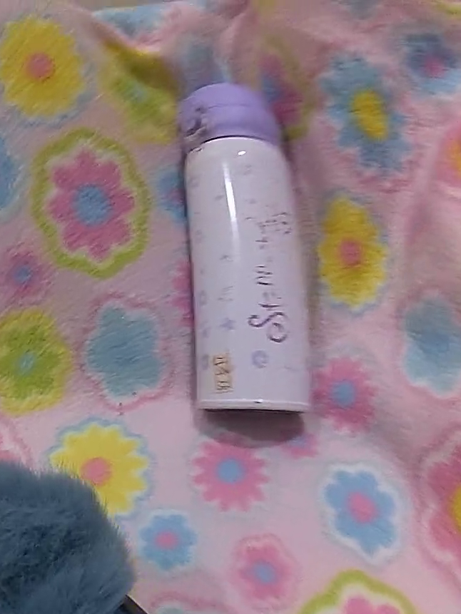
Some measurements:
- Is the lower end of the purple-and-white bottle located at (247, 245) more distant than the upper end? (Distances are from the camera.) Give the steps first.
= Ends: lower (253, 410); upper (223, 83)
Axis, upper to lower (right, down, forward): (0.02, 0.97, -0.26)
Result: No.
